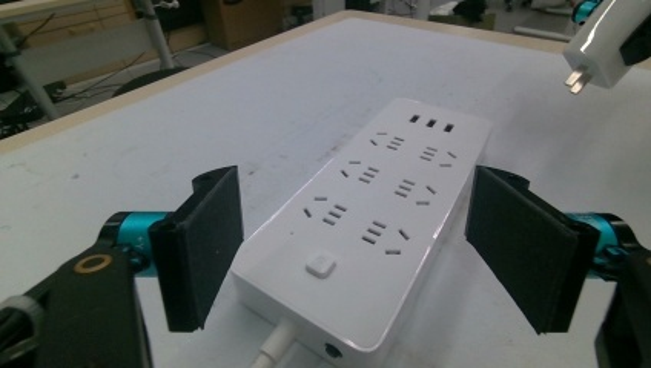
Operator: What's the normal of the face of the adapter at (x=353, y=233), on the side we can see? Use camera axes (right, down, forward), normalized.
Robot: (-0.02, -0.76, -0.65)
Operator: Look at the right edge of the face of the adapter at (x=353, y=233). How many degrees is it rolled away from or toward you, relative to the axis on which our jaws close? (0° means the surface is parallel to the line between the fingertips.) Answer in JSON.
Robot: {"direction": "toward", "degrees": 1}
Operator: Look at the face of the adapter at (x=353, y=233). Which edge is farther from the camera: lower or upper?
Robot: Upper
